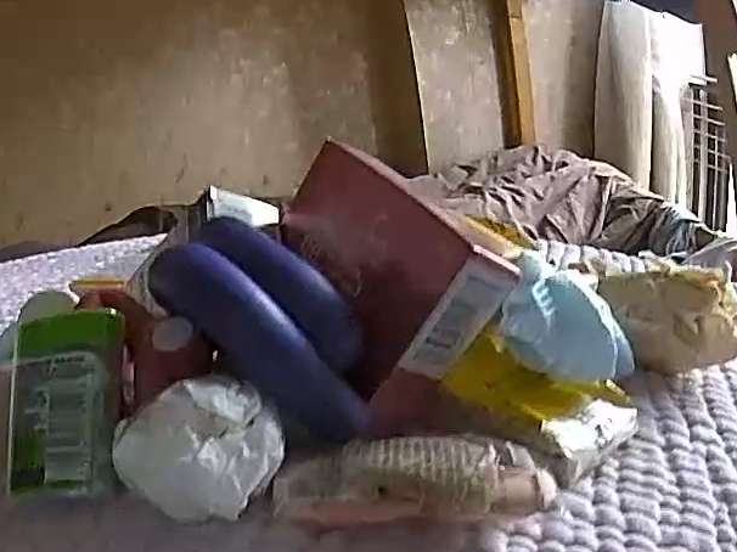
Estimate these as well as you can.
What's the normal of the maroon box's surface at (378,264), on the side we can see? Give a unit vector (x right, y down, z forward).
x=-0.73, y=-0.25, z=-0.64
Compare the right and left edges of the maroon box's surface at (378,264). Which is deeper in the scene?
Left
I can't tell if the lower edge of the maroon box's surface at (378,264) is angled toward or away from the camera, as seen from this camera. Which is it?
Toward
